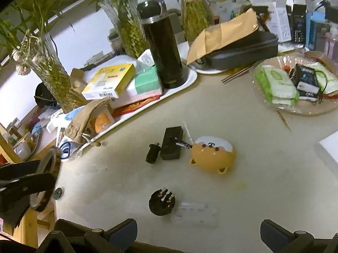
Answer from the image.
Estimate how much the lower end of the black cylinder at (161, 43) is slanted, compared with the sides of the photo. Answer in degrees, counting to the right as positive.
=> 18
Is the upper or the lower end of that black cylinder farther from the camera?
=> lower
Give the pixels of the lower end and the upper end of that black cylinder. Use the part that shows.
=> (175, 87) and (147, 0)
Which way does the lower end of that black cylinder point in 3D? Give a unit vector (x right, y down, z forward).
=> [0.29, 0.69, 0.66]
